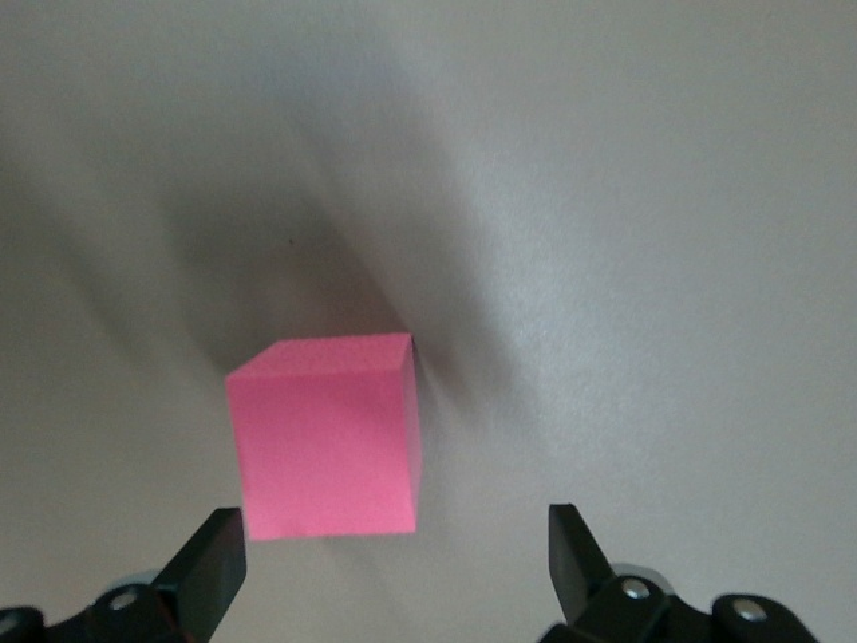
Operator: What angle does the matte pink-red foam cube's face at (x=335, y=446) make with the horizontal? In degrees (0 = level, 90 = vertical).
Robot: 1°
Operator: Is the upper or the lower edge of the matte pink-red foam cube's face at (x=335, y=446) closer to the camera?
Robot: upper
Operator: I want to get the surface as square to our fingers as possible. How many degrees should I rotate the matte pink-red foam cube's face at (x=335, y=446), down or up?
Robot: turn it up by 1°
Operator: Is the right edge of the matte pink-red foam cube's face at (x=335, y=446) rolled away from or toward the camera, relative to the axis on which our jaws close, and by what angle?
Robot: 0°
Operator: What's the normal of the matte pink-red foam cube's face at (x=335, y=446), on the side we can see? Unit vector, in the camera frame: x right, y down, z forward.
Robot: (0.00, 0.13, -0.99)
